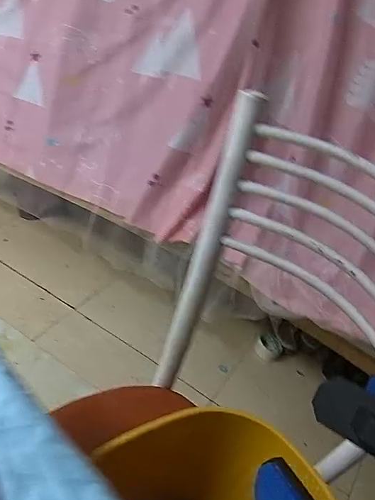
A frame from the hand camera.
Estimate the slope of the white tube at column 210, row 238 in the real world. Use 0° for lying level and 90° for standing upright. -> 82 deg
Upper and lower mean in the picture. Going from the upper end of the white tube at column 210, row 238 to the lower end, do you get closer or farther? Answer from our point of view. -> Farther
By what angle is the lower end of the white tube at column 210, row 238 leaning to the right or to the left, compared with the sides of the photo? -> 16 deg left
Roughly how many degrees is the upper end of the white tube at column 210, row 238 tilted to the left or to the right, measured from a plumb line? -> 3 deg left
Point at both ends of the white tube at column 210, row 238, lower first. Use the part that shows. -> column 161, row 387 and column 249, row 89
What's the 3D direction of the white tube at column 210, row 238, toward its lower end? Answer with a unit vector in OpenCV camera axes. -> (-0.25, 0.87, 0.42)
